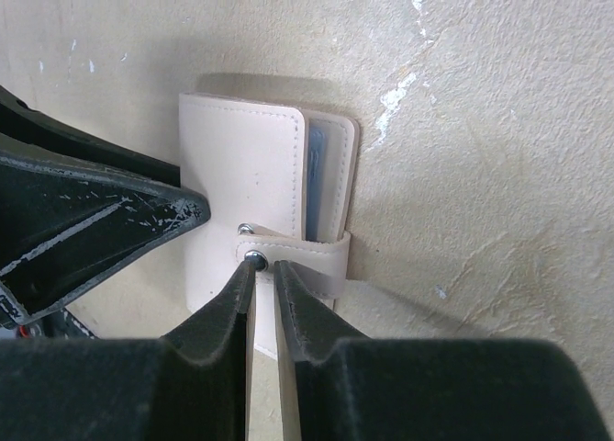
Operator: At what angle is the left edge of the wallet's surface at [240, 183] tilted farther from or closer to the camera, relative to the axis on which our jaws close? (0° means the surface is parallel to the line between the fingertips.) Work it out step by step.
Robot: Normal (right, down, forward): [-0.56, 0.27, -0.78]
Line between the fingertips: [1.00, 0.00, 0.09]
Result: Farther from the camera by 39 degrees.
